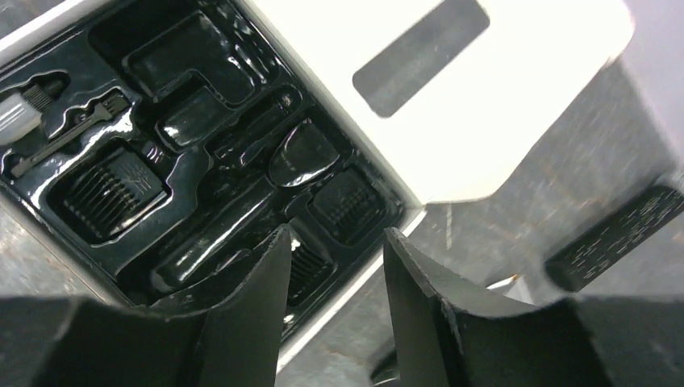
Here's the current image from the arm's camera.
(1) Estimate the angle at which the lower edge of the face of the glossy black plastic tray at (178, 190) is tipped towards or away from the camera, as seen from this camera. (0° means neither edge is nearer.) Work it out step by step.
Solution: Normal (right, down, forward): x=0.28, y=-0.05, z=-0.96
Result: towards by 4°
